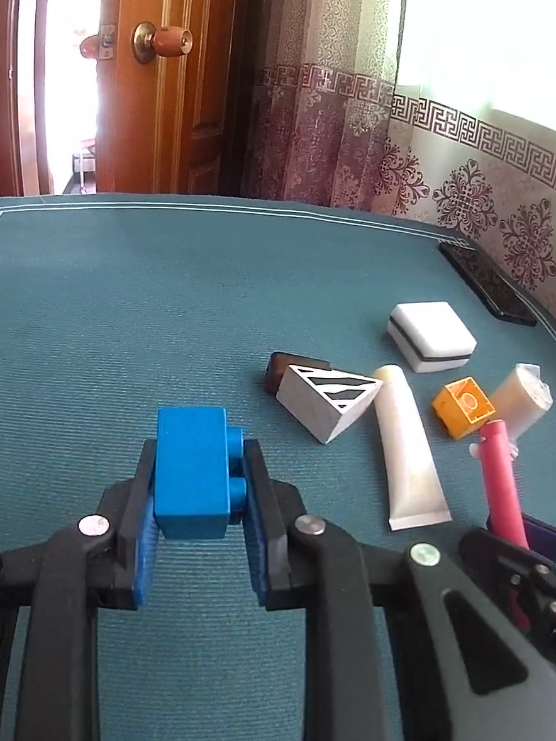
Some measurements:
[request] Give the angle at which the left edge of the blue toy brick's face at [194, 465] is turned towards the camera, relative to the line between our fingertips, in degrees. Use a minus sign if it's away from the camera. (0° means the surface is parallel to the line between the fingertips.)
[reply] 0
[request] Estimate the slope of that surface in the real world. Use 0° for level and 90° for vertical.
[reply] 10 degrees
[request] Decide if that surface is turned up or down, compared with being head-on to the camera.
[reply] up
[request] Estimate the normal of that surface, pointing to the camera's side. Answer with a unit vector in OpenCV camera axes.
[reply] (0.17, -0.58, -0.80)
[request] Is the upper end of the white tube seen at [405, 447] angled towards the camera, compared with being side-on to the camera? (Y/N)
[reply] N
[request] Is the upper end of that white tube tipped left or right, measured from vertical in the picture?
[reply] left
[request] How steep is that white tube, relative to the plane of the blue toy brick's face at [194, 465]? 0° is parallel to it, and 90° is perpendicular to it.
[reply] 1 degree
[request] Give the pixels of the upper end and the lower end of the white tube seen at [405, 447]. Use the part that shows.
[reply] [385, 365] and [419, 529]
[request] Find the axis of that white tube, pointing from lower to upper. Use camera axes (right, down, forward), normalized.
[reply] (-0.07, -0.81, 0.59)
